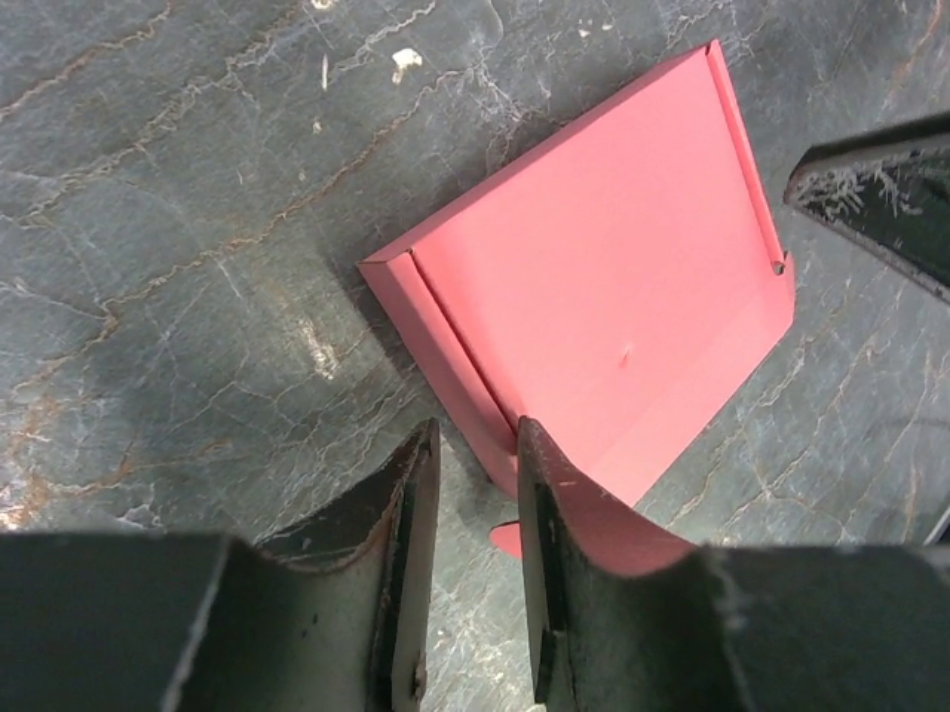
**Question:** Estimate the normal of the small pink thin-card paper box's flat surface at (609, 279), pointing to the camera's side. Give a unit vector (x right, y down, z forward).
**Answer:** x=0.53, y=0.09, z=-0.85

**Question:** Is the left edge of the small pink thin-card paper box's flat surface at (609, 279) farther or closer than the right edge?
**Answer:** closer

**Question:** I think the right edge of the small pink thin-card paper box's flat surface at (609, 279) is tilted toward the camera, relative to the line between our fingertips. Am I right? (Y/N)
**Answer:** N

